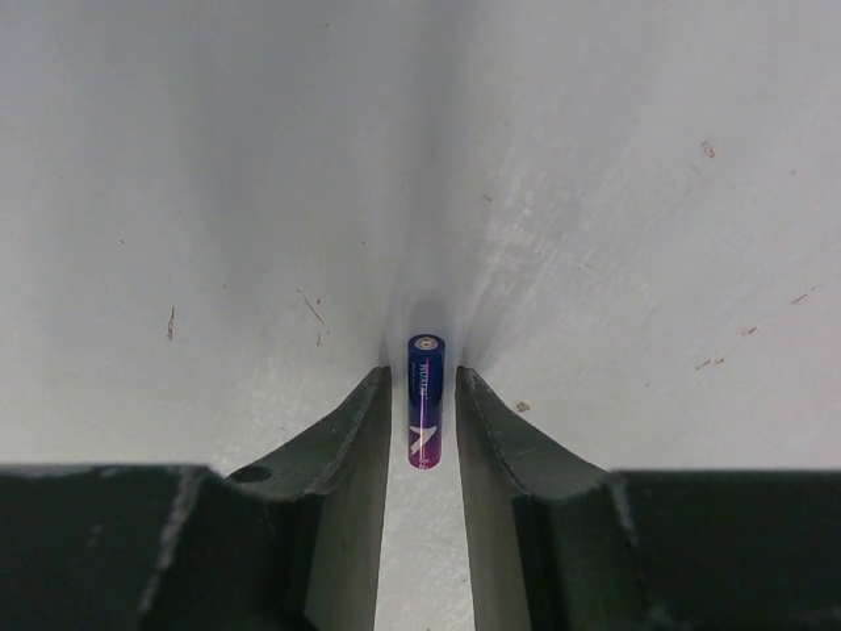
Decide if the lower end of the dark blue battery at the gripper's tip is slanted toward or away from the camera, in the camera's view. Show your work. Ends: lower (422, 468); upper (427, 334)
Axis, upper to lower (right, down, forward): x=-0.03, y=0.94, z=0.33
Result: Away
